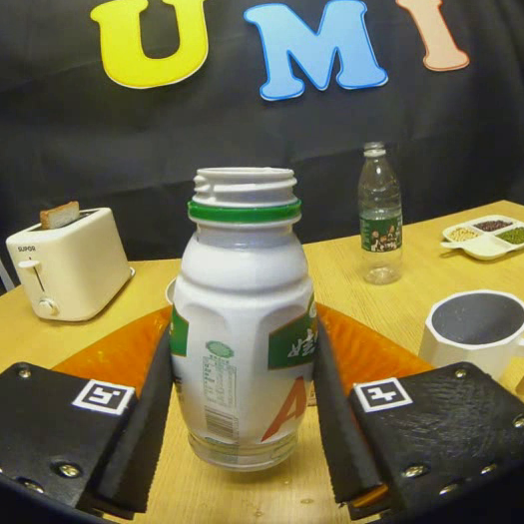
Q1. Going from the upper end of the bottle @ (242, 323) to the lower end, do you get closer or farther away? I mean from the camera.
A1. farther away

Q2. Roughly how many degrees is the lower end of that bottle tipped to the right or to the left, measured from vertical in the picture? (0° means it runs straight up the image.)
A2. right by 6°

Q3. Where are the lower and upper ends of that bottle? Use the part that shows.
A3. (259, 470) and (229, 167)

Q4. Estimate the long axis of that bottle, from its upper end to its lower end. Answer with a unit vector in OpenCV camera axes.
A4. (0.07, 0.98, 0.19)

